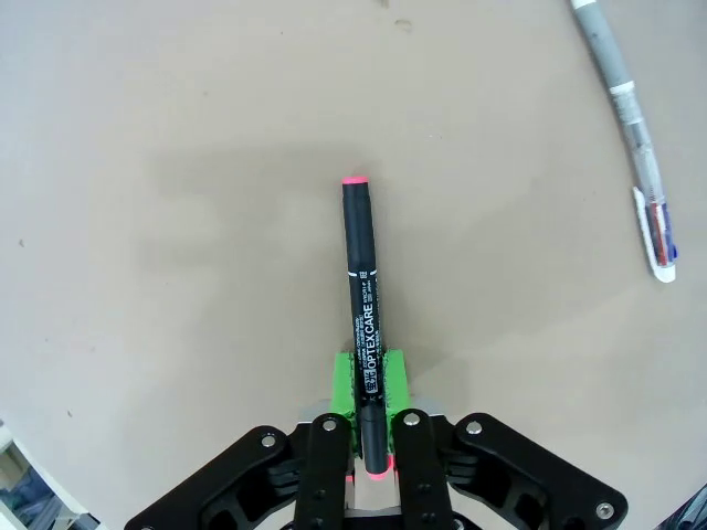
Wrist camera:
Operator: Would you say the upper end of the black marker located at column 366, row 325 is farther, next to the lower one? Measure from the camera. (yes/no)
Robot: No
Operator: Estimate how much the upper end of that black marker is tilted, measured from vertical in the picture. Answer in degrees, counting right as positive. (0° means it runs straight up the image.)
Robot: -5
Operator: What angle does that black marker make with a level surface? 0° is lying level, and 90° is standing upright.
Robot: 10 deg
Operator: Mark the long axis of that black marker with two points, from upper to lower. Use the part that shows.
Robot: column 354, row 176 and column 377, row 474
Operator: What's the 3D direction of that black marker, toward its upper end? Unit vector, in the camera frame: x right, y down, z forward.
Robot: [-0.08, -0.99, -0.08]
